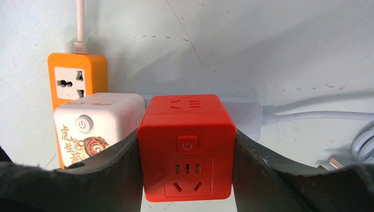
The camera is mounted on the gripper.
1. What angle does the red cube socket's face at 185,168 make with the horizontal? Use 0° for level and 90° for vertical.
10°
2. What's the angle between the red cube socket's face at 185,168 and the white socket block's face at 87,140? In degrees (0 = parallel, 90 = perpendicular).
10°
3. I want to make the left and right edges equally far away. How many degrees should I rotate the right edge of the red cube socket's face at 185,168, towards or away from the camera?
turn it towards the camera by 1°
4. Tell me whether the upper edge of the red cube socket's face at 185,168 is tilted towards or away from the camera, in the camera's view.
towards
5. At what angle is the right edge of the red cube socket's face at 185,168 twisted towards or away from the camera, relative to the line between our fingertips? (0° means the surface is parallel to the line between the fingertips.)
away by 2°
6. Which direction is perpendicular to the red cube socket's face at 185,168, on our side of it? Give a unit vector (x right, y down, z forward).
x=0.02, y=0.28, z=-0.96
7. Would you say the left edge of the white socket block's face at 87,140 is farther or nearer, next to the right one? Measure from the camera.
farther
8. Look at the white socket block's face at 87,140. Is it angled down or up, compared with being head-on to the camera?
down
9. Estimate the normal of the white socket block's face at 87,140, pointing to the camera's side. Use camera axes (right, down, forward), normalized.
x=-0.14, y=0.23, z=-0.96
